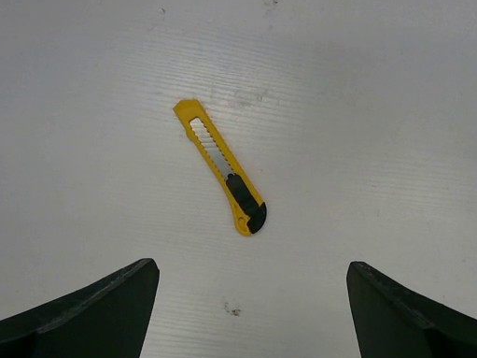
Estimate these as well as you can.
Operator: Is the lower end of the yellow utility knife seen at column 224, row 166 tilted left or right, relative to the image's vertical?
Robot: Right
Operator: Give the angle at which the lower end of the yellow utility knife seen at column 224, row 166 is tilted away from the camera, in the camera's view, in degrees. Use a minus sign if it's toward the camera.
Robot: -10
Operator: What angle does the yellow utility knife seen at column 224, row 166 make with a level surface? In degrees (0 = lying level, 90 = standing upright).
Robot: 4 deg
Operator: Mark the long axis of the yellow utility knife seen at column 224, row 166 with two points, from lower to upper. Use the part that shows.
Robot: column 262, row 228 and column 183, row 99
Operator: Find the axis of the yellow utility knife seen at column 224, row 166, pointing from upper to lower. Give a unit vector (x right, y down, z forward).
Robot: (0.51, 0.85, -0.12)
